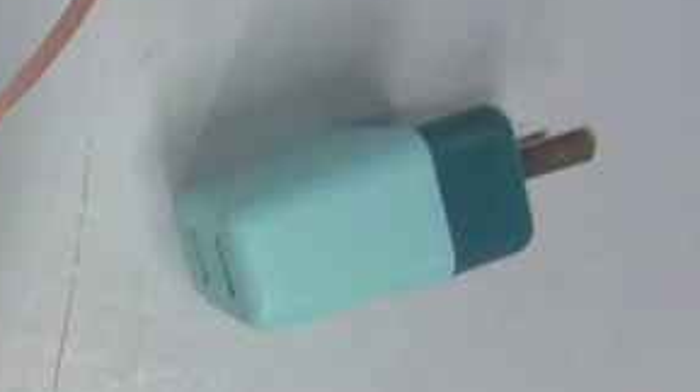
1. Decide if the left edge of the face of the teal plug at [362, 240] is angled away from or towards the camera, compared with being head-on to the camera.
towards the camera
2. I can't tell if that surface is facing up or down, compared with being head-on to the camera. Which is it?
down
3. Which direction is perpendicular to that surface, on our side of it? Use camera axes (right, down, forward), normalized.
x=0.25, y=0.13, z=-0.96
